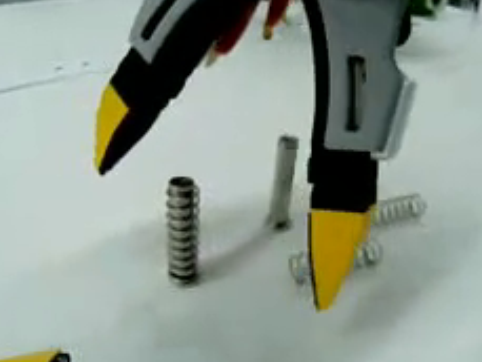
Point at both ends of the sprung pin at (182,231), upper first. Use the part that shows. (183,177) and (183,285)
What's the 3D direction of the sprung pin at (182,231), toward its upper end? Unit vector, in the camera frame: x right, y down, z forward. x=0.08, y=-0.86, z=-0.50
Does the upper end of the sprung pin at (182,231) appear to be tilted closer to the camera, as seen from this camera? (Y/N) Y
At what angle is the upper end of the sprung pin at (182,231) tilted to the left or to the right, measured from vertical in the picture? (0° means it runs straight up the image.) 0°
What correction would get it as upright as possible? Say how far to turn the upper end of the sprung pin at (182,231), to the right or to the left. turn it 1° left
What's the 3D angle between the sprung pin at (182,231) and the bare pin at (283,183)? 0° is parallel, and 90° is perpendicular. 2°
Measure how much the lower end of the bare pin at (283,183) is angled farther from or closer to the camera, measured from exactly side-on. 32° farther
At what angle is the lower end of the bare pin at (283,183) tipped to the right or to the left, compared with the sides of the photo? 7° left
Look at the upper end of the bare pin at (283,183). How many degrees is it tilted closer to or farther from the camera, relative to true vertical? 0°
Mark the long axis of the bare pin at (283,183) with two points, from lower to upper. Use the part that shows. (277,230) and (289,135)
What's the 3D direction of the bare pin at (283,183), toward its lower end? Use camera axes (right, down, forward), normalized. x=-0.06, y=0.85, z=0.53
